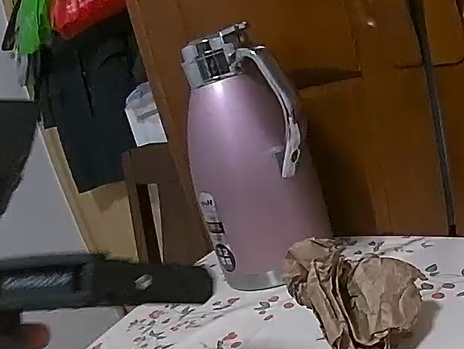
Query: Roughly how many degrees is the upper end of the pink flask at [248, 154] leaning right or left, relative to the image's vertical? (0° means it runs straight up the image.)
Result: 8 degrees left
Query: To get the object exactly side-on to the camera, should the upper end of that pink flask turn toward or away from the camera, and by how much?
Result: turn it 3 degrees toward the camera
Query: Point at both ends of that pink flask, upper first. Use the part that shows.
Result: [230, 24] and [269, 287]
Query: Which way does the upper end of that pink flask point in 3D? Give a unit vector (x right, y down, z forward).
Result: (-0.18, -0.98, 0.01)
